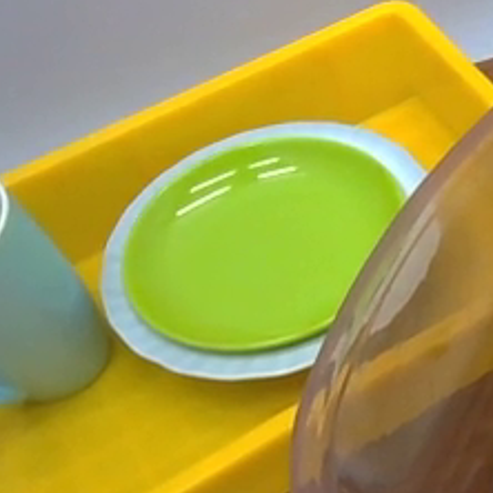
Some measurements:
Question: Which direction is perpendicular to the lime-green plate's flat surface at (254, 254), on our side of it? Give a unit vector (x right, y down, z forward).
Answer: [-0.34, -0.62, -0.70]

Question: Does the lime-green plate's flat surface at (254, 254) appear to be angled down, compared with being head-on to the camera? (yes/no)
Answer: no

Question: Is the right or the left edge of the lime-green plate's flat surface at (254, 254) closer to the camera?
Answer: right

